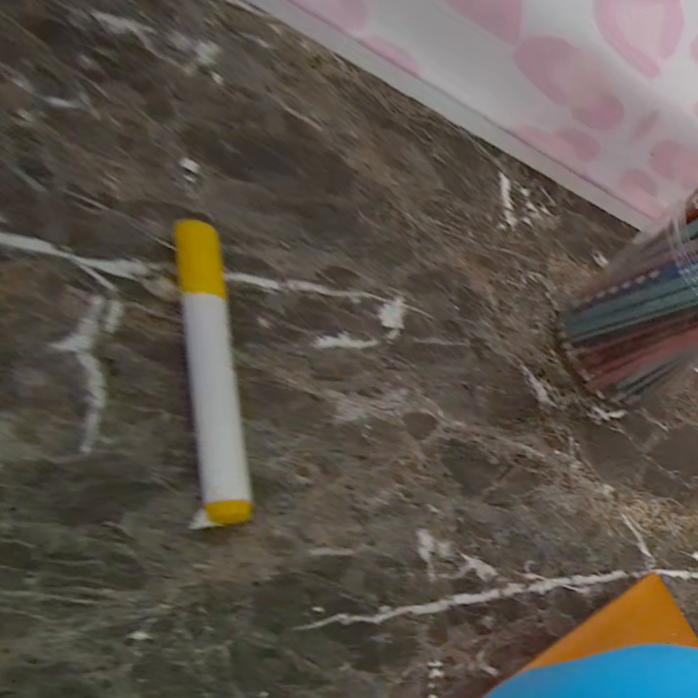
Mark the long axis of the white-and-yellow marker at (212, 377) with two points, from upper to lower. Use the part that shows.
(193, 220) and (229, 524)

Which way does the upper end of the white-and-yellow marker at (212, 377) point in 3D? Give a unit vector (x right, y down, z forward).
x=-0.05, y=-0.90, z=0.44

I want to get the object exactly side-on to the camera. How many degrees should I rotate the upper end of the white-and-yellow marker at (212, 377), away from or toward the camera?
turn it 25° toward the camera

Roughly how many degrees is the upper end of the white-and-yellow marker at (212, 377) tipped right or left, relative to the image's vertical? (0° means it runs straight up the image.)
7° left

